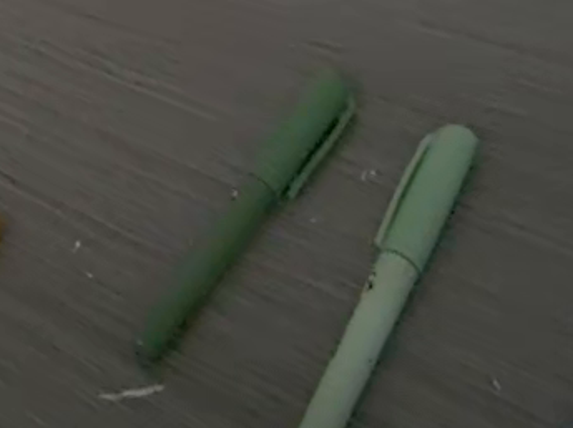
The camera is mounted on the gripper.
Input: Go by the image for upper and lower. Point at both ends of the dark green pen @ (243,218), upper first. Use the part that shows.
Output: (348,78) and (137,359)
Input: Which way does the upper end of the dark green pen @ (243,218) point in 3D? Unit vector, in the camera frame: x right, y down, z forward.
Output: x=0.57, y=-0.72, z=0.40
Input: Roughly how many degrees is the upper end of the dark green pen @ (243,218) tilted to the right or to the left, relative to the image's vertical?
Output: to the right by 37°
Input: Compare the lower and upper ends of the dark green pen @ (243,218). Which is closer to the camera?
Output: the lower end
